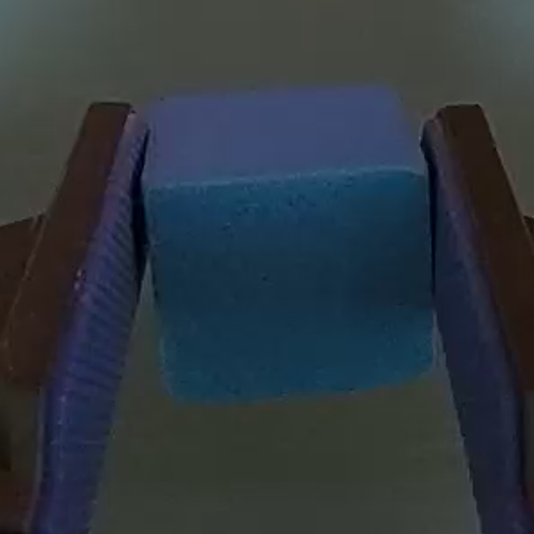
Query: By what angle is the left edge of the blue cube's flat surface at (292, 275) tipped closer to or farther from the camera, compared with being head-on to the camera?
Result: Closer by 5°.
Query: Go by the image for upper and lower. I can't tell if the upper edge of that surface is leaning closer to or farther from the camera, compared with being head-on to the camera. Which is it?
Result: Closer.
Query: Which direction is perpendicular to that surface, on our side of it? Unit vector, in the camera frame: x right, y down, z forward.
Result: (0.05, 0.51, -0.86)
